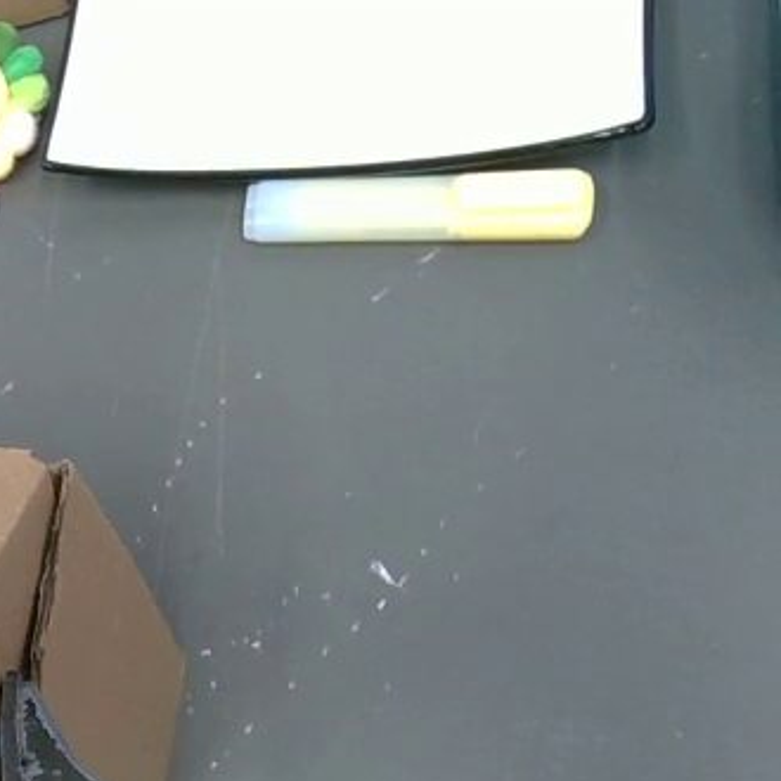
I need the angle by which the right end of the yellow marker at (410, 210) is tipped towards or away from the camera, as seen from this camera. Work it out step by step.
Ends: right (594, 203); left (245, 215)
Axis, left to right (right, down, forward): [1.00, 0.07, -0.03]
Result: towards by 1°
